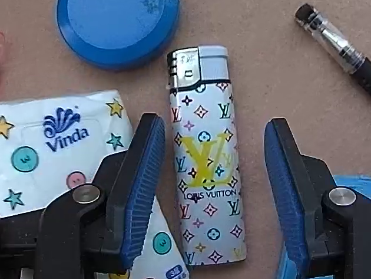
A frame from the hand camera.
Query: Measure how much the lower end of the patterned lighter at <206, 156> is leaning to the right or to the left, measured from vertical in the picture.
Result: 5 degrees to the right
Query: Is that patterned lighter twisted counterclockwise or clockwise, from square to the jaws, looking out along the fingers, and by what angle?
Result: 6 degrees counterclockwise
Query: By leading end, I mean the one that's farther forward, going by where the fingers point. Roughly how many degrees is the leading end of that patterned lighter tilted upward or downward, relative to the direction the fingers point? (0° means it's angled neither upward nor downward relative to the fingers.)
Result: 54 degrees upward
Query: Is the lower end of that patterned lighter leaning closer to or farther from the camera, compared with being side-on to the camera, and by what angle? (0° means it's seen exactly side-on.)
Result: 0 degrees
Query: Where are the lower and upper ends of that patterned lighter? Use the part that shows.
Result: <216, 264> and <197, 46>
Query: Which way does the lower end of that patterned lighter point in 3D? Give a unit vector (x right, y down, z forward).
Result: [0.07, 1.00, -0.06]
